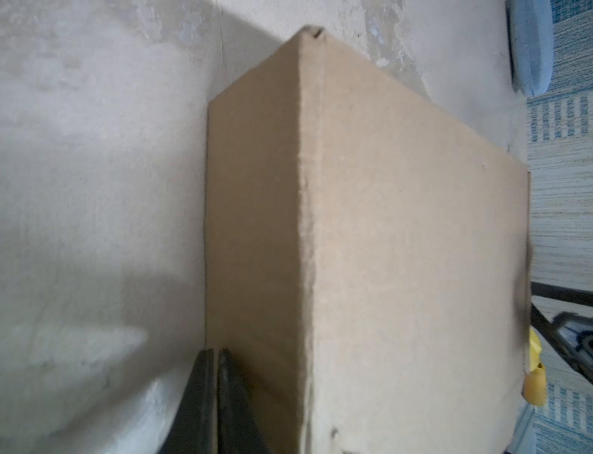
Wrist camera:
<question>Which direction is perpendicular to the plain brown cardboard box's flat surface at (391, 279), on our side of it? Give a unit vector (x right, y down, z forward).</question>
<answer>[0.75, 0.01, -0.66]</answer>
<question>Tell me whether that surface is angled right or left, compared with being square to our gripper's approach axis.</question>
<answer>right</answer>
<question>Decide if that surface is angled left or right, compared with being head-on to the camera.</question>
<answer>right</answer>
